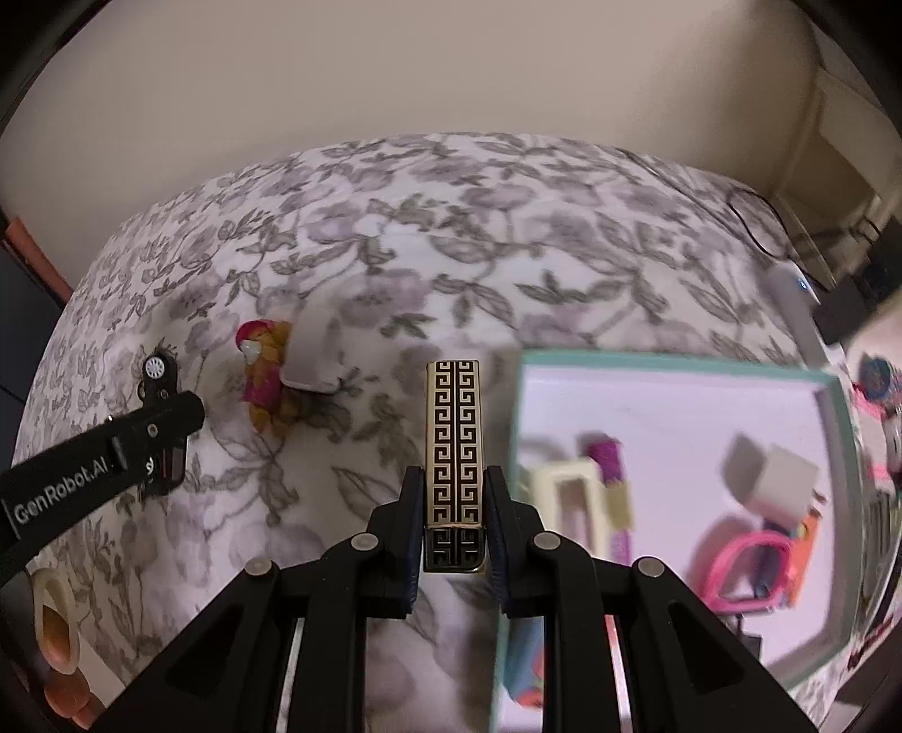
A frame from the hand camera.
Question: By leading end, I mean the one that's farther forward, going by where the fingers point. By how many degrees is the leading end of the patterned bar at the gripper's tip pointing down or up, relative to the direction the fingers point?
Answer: Up by 50°

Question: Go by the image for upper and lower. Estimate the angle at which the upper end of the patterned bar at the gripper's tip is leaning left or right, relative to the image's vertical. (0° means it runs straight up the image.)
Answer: 0°

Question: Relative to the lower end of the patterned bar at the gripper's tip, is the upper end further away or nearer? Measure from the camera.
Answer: Further away

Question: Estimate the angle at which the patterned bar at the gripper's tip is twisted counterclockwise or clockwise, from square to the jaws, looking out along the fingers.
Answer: 0°

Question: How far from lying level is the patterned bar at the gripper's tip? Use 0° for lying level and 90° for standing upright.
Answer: 0°

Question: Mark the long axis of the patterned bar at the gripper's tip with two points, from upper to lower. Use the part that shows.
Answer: column 453, row 361 and column 454, row 572

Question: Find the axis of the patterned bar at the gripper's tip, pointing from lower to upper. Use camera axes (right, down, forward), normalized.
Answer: [0.00, -0.88, 0.47]

